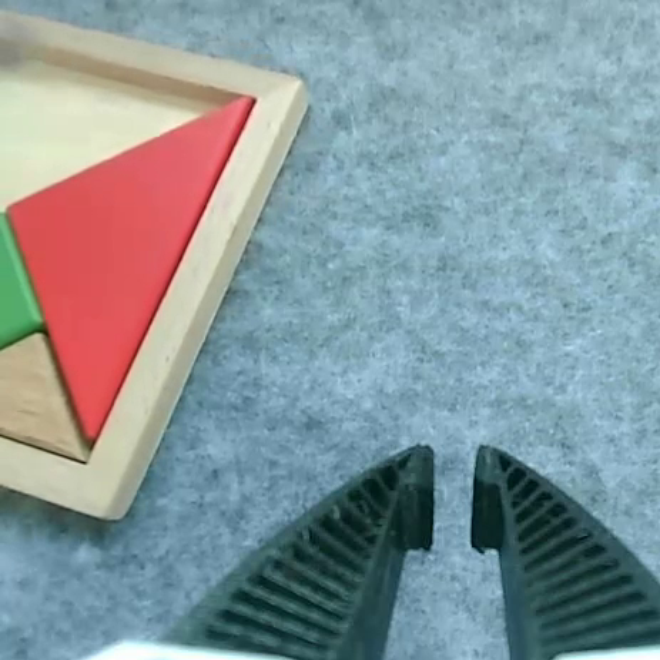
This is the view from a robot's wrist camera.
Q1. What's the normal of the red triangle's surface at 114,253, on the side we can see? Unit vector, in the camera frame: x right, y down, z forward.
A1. (-0.22, -0.30, -0.93)

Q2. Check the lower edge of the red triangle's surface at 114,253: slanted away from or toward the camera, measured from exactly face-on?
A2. toward

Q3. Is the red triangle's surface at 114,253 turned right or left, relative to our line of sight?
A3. left

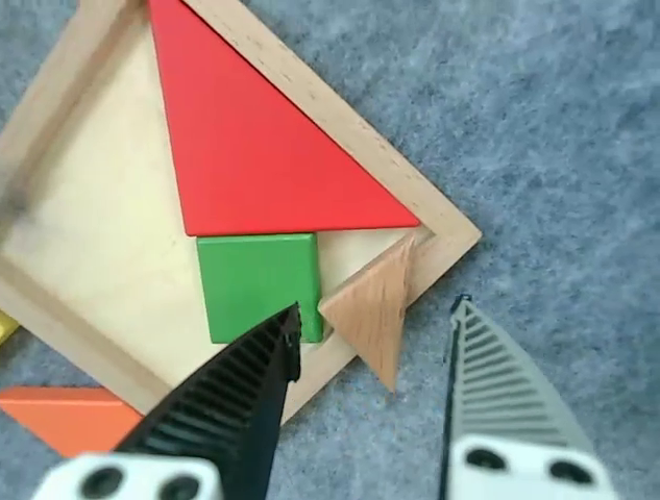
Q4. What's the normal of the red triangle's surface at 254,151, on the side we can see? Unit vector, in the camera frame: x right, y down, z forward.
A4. (-0.06, 0.29, -0.96)

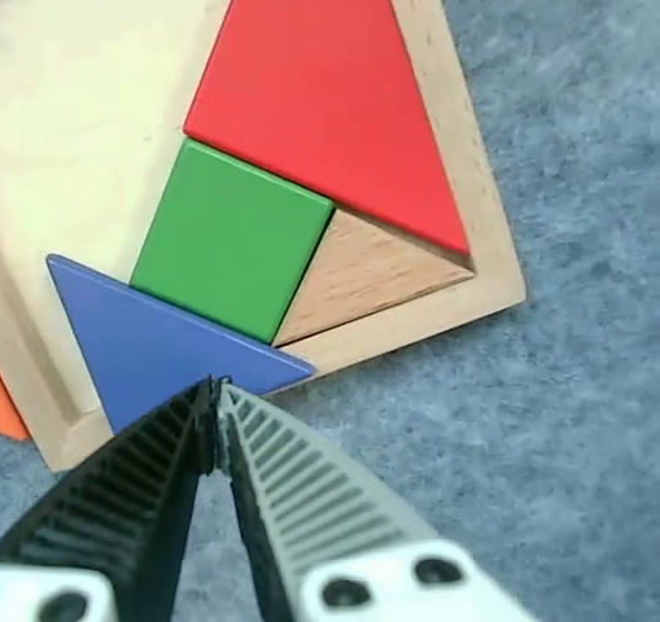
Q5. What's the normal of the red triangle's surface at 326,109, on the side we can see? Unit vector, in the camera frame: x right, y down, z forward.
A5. (0.14, 0.20, -0.97)

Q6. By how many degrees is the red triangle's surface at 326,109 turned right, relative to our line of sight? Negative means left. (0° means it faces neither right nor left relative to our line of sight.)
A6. 7

